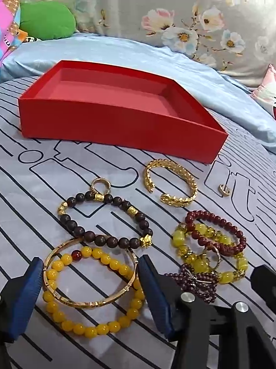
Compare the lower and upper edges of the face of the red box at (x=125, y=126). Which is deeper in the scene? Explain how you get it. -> Normal (right, down, forward): (0.10, 0.73, -0.67)
Result: the lower edge
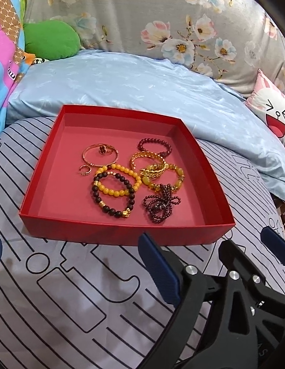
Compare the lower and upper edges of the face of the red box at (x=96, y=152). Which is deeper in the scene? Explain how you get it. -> Normal (right, down, forward): (0.27, -0.65, -0.71)
Result: the upper edge
